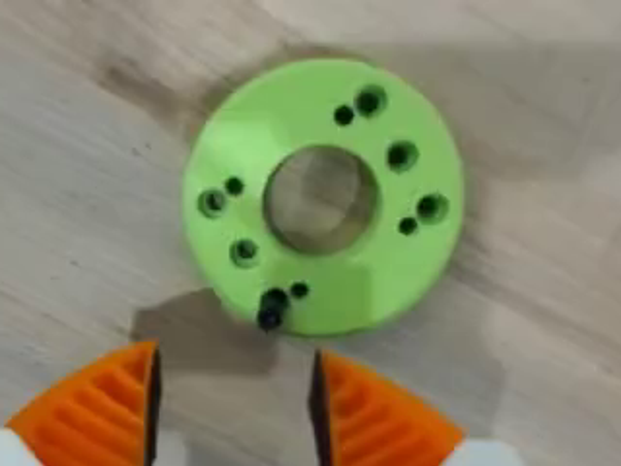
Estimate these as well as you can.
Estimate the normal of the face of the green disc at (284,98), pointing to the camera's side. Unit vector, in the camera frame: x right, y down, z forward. x=0.06, y=0.14, z=-0.99
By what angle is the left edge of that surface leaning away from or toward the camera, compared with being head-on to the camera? Toward by 1°.
